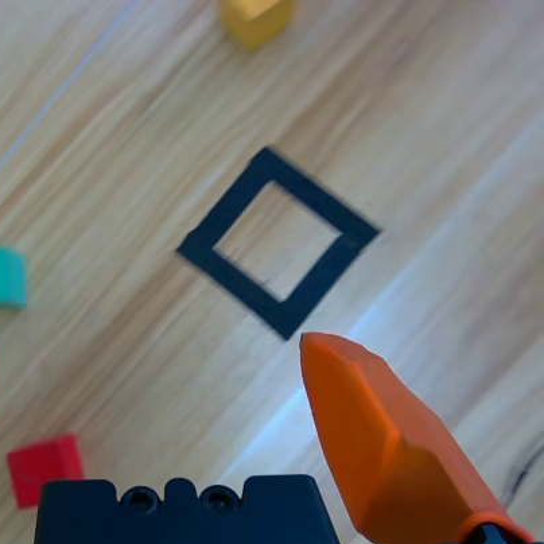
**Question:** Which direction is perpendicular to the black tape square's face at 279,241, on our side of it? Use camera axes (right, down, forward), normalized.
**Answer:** [0.10, -0.17, -0.98]

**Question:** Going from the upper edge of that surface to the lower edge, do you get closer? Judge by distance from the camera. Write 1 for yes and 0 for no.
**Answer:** 1

